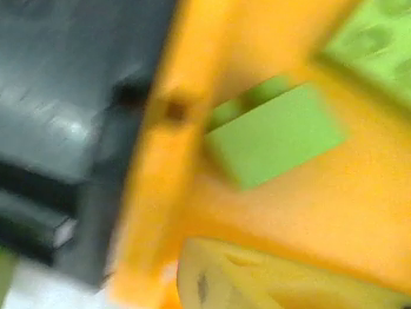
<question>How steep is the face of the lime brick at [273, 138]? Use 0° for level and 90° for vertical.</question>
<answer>5 degrees</answer>
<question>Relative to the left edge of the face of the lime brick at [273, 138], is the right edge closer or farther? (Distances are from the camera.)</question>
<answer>farther</answer>
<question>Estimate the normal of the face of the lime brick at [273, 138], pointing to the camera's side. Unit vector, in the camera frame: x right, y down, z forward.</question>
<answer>[0.17, 0.07, -0.98]</answer>
